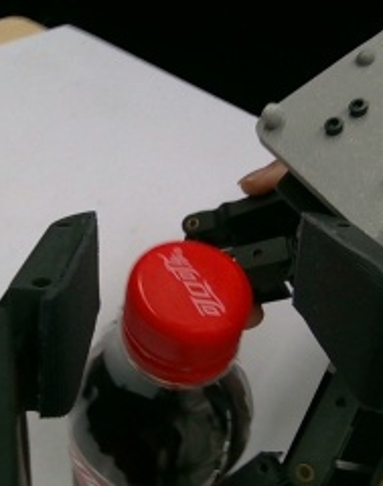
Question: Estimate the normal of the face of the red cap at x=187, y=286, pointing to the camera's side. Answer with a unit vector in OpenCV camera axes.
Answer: (0.12, -0.63, -0.76)

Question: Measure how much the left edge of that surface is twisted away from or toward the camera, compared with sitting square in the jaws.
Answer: Toward the camera by 4°.

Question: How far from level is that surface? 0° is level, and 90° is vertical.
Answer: 6°.

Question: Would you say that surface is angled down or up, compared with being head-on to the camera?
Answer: Up.

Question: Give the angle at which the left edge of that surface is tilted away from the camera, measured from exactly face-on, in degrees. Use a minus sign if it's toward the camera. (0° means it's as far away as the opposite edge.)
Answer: -8

